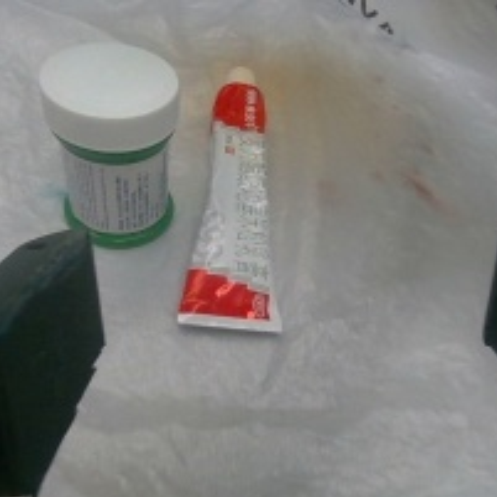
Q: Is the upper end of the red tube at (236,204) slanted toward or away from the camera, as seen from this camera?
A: Away
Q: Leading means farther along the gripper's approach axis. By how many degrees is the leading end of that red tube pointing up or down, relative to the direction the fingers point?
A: Up by 41 deg
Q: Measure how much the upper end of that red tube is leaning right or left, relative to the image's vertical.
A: Right by 4 deg
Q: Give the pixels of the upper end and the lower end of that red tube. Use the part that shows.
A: (245,70) and (226,329)
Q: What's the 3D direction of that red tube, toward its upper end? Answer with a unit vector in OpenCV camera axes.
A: x=0.04, y=-0.80, z=0.59
